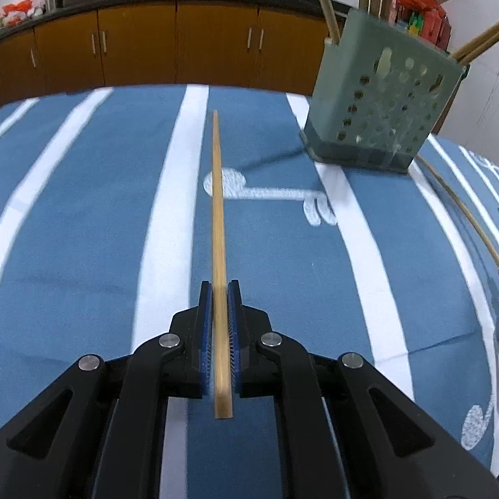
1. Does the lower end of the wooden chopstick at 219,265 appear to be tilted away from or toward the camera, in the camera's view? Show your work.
Ends: lower 224,419; upper 214,110
Axis, upper to lower (right, down, forward): (0.10, 0.77, -0.63)
Result: Toward
